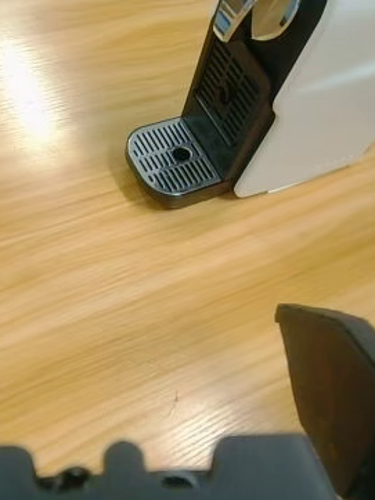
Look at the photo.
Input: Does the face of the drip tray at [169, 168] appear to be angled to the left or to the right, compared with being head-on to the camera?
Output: to the right
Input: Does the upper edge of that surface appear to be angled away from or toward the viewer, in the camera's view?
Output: away from the viewer
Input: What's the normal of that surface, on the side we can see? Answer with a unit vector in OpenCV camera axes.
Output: x=0.33, y=-0.52, z=-0.79
